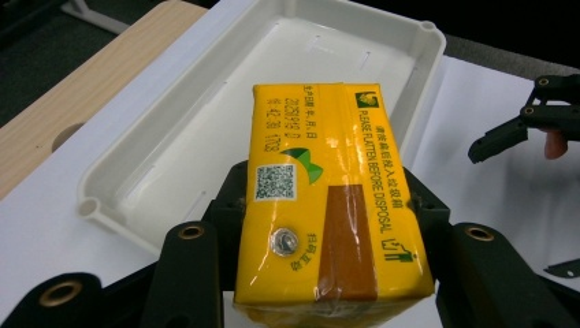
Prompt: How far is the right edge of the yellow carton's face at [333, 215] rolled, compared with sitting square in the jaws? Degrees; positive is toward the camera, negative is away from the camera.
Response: -3

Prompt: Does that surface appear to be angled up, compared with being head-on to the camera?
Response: yes

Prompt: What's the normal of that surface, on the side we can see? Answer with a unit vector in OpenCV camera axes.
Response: x=0.05, y=-0.49, z=-0.87

